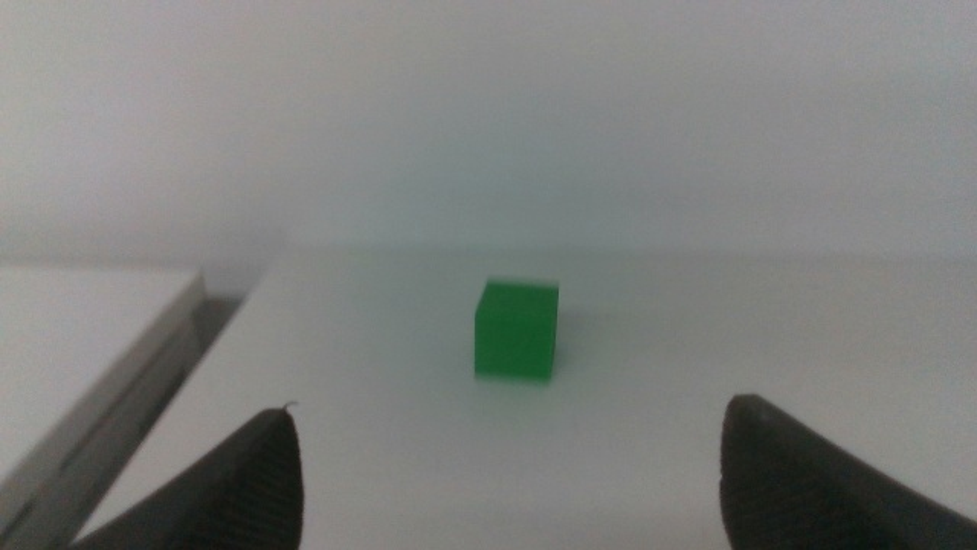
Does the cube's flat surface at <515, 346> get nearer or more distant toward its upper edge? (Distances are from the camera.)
nearer
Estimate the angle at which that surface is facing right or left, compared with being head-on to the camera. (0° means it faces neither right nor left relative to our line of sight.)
left by 8°
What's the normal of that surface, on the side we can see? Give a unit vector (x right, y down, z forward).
[-0.14, 0.51, -0.85]
